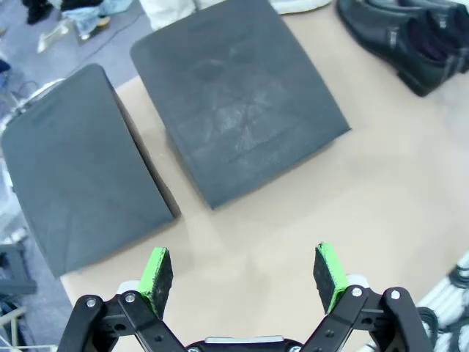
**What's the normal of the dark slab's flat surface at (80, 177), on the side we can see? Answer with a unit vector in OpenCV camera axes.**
x=0.09, y=-0.01, z=-1.00

